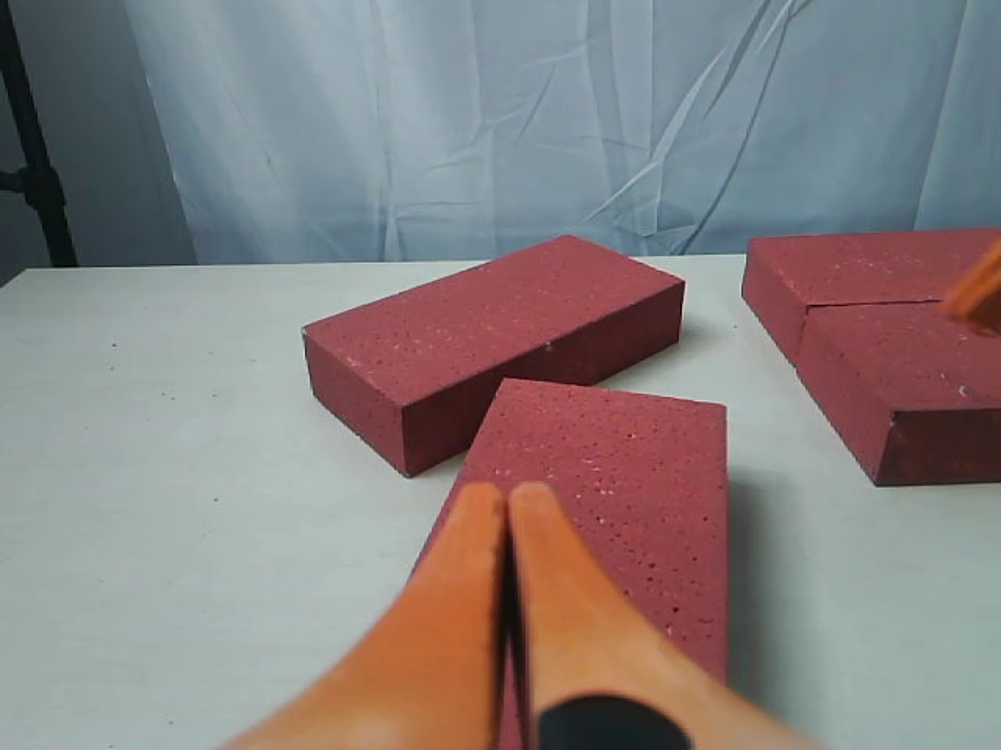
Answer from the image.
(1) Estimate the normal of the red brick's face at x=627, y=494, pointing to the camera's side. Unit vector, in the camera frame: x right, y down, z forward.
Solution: (-0.01, -0.85, -0.53)
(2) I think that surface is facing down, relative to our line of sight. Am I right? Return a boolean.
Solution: False
